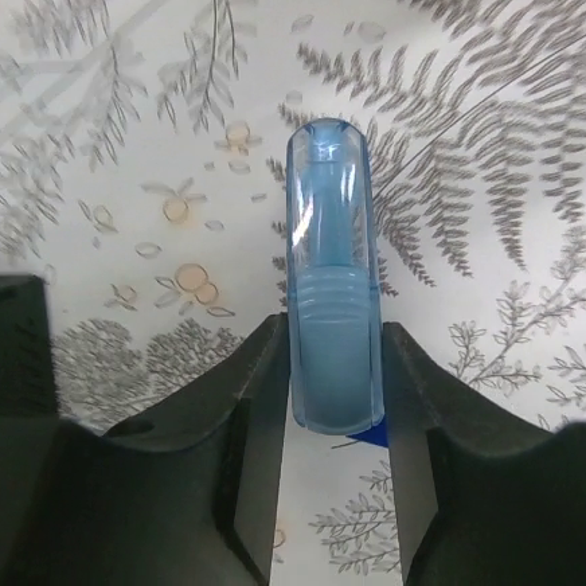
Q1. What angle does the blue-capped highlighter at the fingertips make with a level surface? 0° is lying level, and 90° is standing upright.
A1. 1 degree

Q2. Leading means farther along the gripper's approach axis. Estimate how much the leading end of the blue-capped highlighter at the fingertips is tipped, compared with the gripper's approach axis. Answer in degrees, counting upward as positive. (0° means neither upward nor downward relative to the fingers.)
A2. 49

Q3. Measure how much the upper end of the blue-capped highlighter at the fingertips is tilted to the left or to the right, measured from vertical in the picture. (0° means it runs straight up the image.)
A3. to the left by 2 degrees

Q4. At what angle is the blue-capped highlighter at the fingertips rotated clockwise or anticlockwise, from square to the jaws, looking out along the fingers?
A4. anticlockwise by 3 degrees

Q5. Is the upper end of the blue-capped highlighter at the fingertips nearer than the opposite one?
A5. yes

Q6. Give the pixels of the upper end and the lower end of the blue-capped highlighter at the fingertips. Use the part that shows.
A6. 328,118 and 339,435

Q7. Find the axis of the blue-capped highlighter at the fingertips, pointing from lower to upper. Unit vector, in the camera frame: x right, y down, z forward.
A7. [-0.05, -0.98, -0.20]

